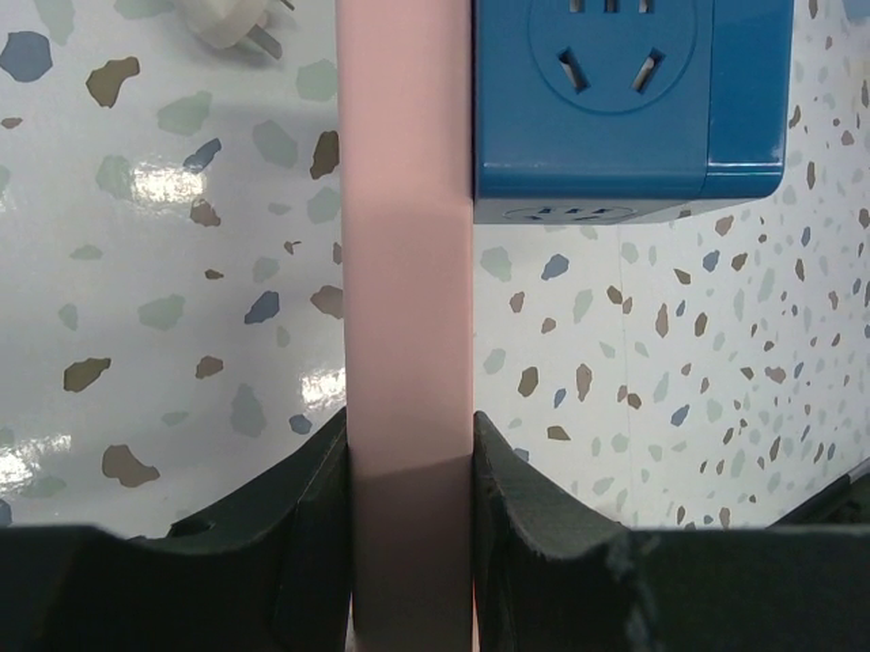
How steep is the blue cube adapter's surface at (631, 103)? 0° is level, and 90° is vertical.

29 deg.

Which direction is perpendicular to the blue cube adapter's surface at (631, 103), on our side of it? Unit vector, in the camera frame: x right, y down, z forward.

x=0.01, y=0.12, z=-0.99

